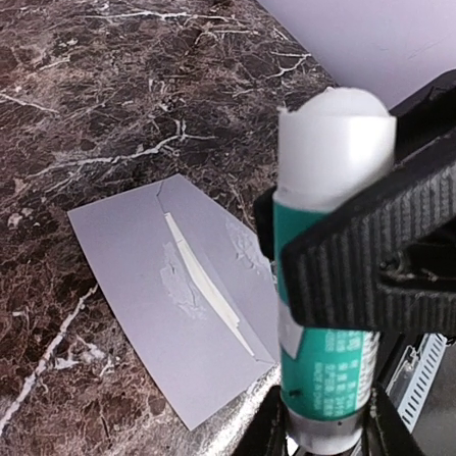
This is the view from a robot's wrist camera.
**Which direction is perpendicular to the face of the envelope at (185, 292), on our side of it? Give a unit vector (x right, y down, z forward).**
(0.39, -0.42, -0.82)

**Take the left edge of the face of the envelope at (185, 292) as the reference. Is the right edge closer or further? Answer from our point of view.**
Further

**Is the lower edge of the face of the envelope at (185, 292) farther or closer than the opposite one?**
Closer

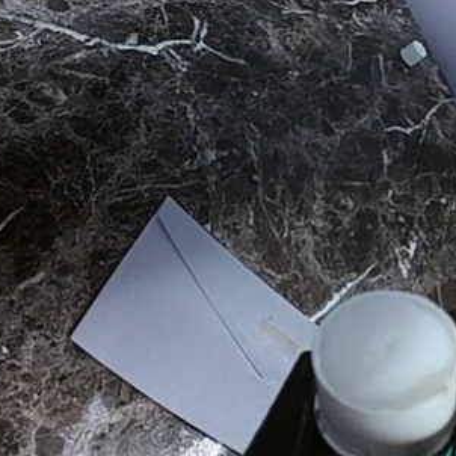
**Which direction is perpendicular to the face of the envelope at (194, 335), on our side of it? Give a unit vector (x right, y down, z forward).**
(0.56, -0.27, -0.78)

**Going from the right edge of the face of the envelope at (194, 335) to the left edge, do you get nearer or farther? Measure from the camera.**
Nearer

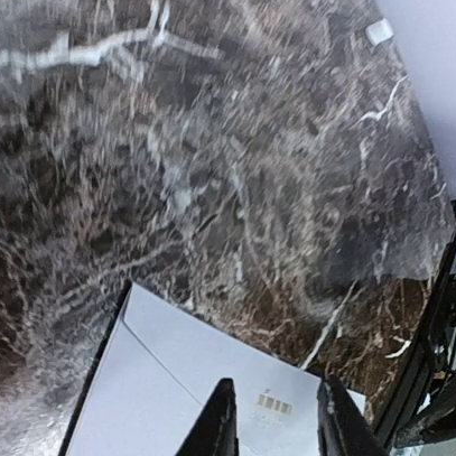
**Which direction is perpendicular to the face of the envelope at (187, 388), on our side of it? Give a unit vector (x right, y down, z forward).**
(0.65, -0.13, -0.75)

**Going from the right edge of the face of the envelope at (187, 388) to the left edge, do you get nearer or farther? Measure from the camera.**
Nearer

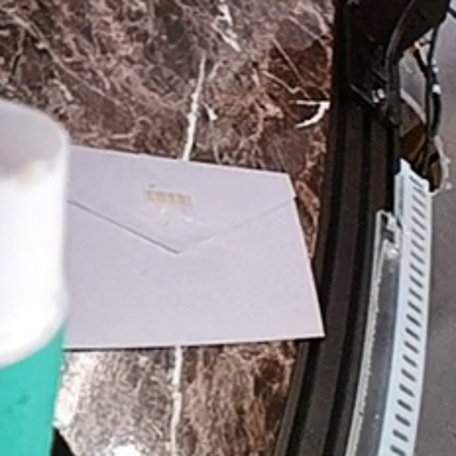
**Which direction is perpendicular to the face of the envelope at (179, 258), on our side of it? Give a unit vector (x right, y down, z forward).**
(0.64, -0.37, -0.67)

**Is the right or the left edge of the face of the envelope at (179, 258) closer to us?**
The left edge

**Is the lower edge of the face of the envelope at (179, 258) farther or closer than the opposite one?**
Closer

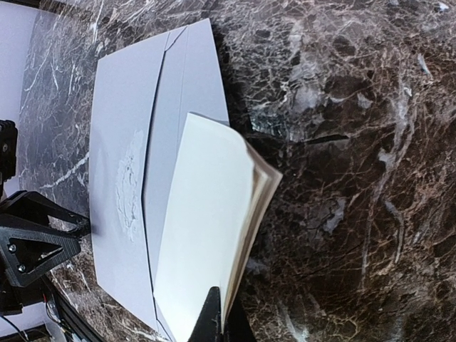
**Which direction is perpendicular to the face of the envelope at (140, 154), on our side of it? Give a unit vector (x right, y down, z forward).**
(-0.54, 0.04, -0.84)

